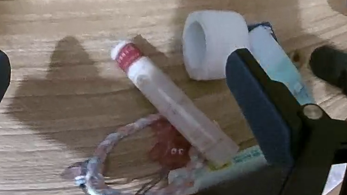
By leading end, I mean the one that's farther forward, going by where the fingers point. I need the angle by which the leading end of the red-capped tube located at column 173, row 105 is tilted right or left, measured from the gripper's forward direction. Left by 40 degrees
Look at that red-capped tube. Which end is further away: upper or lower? The upper end
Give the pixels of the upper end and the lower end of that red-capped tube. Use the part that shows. column 116, row 44 and column 232, row 162
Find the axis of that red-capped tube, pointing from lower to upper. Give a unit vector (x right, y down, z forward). [-0.68, -0.71, 0.18]
